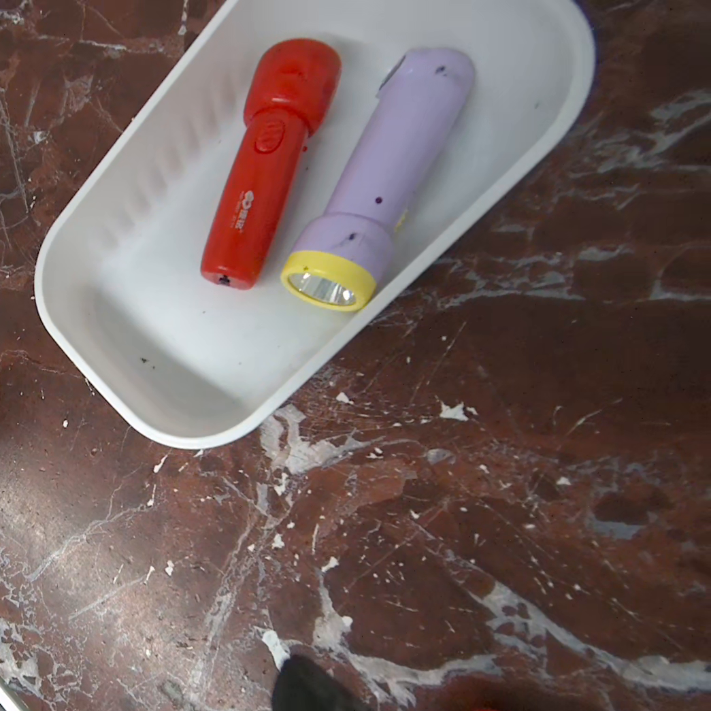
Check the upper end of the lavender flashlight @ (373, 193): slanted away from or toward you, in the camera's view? Away
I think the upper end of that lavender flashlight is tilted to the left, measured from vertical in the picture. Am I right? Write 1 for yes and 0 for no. 0
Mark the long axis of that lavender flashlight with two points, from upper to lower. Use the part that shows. (449, 49) and (315, 304)
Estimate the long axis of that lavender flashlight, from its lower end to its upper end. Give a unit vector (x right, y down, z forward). (0.39, -0.86, 0.33)
